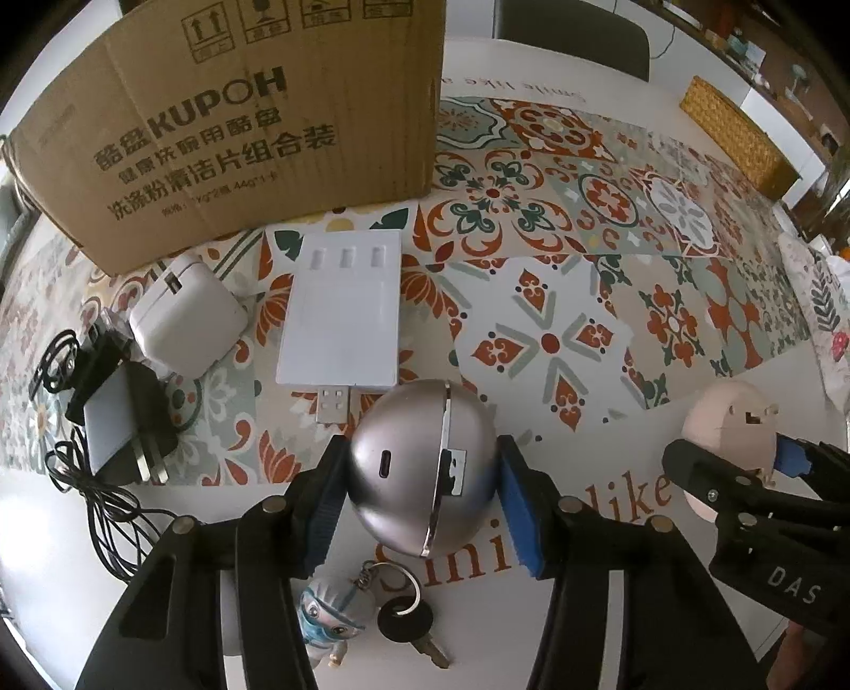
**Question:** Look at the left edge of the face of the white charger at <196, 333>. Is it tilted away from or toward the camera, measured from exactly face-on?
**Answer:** Toward the camera.

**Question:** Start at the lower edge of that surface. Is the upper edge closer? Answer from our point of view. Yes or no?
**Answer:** Yes.

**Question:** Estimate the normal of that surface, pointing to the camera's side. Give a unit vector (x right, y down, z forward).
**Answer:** [0.75, 0.61, -0.24]

